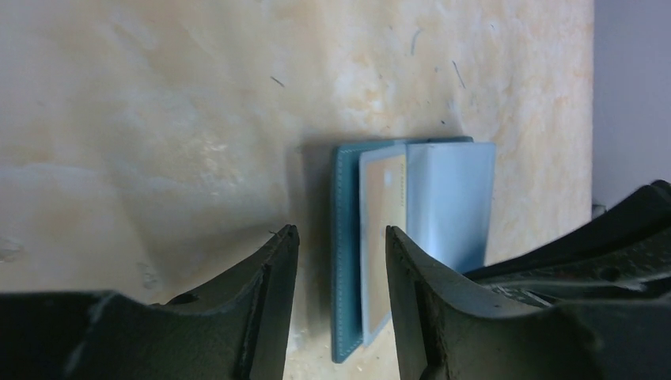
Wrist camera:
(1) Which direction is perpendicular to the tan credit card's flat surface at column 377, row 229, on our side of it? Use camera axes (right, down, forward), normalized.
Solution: [0.84, 0.05, -0.54]
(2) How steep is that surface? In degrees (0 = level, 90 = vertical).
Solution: 16 degrees
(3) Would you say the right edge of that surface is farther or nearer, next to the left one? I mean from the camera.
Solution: farther
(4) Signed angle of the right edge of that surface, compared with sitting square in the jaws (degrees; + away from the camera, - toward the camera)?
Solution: 58
